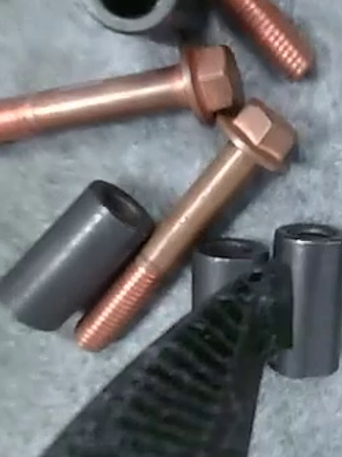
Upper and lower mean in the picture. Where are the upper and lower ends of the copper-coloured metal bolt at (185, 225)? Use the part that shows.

(276, 112) and (84, 349)

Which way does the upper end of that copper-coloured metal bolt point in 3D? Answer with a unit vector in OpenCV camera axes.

[0.56, -0.73, -0.40]

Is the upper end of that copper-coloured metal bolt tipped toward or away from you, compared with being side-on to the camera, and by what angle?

24 deg toward me

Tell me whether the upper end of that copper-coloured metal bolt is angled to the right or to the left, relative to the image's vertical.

to the right

